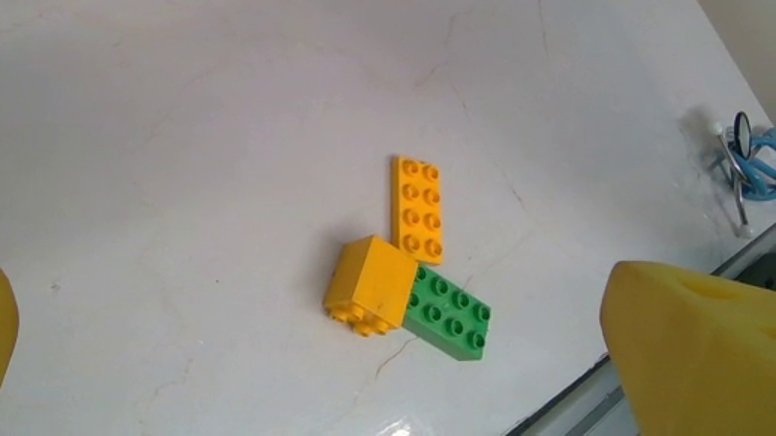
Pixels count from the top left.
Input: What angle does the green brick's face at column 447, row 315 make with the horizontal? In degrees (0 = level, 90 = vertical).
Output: 3 degrees
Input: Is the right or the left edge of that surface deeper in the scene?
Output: The right edge
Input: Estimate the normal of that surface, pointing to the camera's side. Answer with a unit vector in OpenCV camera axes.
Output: (0.57, -0.16, -0.81)
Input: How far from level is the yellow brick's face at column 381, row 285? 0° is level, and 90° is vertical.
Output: 2 degrees
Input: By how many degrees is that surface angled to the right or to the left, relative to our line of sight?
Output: 33 degrees to the right
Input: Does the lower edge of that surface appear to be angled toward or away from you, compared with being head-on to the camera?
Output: Toward me
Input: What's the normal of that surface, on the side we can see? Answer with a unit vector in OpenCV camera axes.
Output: (0.54, -0.22, -0.81)
